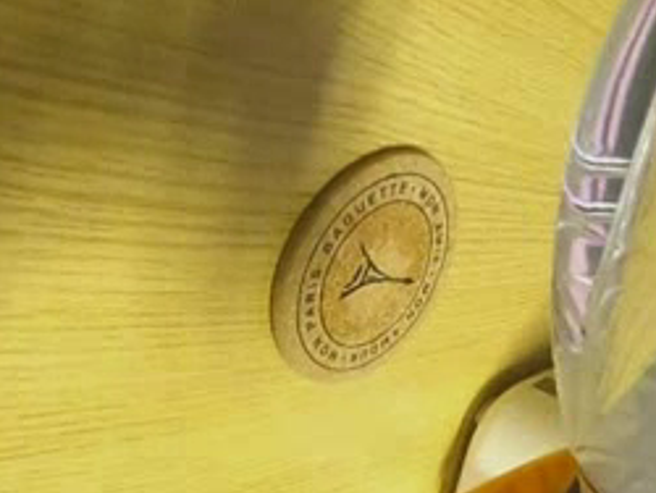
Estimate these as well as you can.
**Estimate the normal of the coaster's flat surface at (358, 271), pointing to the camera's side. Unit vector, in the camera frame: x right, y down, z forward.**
(0.70, 0.27, -0.67)

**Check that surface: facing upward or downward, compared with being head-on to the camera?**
Downward.

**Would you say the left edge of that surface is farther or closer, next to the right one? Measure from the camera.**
Closer.

